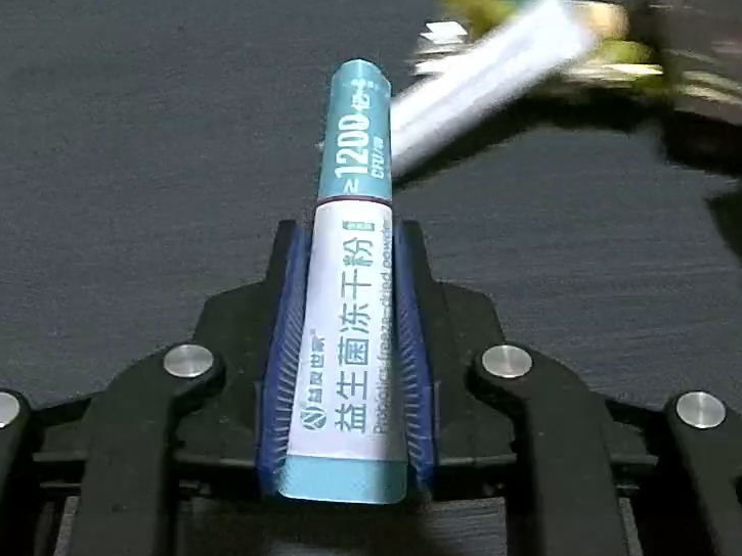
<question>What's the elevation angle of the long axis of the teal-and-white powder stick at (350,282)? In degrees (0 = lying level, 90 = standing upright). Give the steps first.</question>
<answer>Ends: lower (341,502); upper (359,59)
Axis, upper to lower (right, down, forward): (-0.02, 0.90, -0.45)
Up: (0.14, -0.44, -0.89)
Result: 0 degrees</answer>
